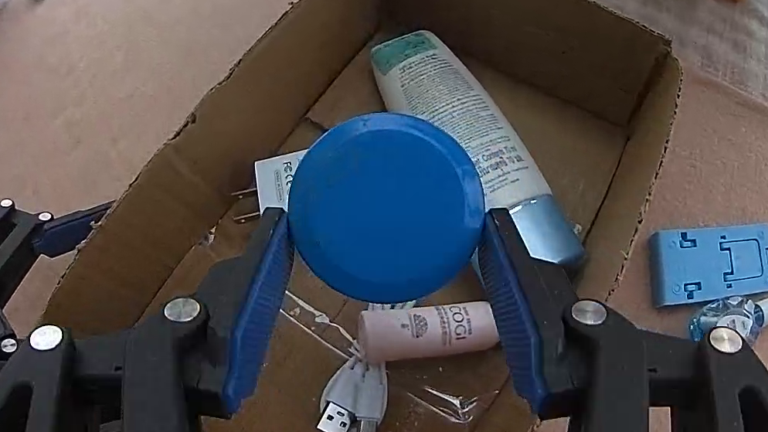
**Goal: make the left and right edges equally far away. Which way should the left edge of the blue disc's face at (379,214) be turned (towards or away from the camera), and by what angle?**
turn it towards the camera by 2 degrees

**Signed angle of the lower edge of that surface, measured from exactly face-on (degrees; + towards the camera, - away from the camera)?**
-3

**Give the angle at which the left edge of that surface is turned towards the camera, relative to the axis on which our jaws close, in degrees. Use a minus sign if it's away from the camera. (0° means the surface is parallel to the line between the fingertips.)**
-2

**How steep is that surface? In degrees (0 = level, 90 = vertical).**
24 degrees

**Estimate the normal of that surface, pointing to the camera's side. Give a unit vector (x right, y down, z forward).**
(-0.03, 0.06, -1.00)

